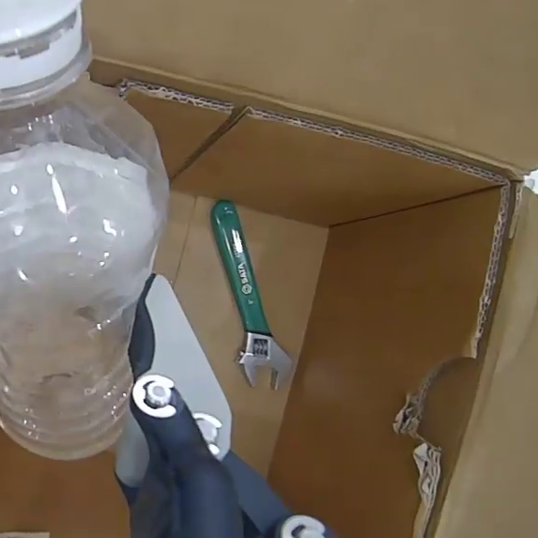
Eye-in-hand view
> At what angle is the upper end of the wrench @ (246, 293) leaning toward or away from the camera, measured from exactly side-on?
13° toward
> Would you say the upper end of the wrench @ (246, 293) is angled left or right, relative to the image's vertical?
Left
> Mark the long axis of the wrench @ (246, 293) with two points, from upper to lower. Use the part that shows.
(218, 201) and (273, 389)
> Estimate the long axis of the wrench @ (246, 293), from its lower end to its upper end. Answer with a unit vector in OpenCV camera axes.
x=-0.26, y=-0.95, z=-0.17
